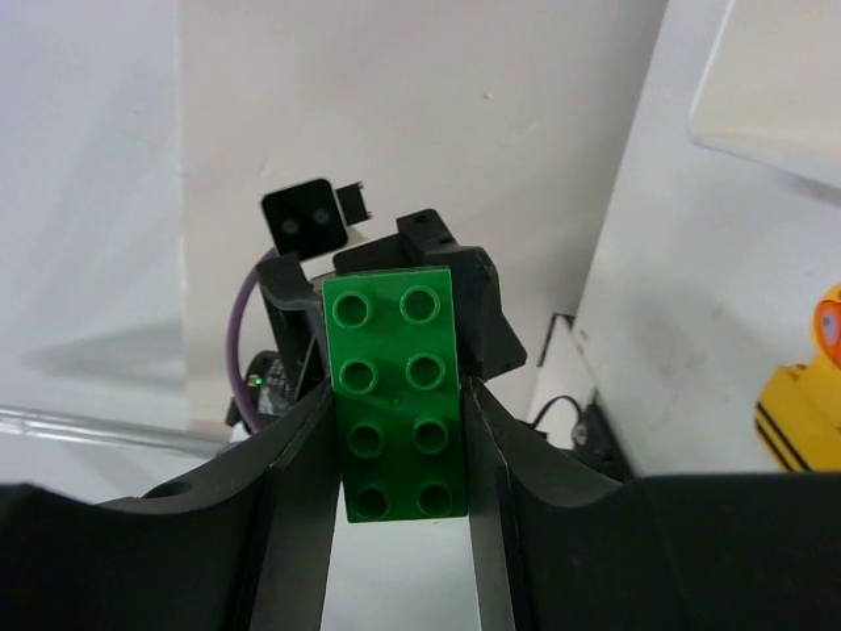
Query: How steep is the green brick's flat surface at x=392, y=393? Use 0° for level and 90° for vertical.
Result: 88 deg
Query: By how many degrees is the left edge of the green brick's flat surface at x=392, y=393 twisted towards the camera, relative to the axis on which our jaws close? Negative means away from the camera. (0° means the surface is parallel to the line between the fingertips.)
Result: 0
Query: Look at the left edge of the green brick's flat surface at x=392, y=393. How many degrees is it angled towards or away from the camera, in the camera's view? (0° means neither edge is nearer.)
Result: 3 deg away from the camera
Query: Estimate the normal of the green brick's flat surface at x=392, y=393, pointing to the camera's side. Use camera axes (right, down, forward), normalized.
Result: (0.00, 0.03, -1.00)
